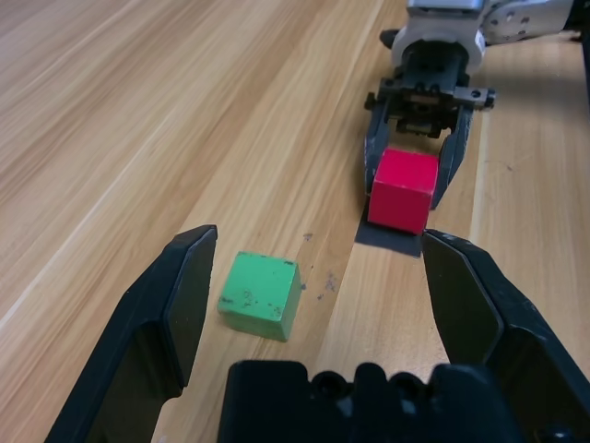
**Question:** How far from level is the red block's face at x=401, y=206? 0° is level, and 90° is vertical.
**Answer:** 78 degrees

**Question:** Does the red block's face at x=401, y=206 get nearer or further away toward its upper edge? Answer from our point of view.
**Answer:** nearer

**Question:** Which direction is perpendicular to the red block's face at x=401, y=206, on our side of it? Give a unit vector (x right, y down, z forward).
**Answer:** (-0.39, 0.63, -0.68)

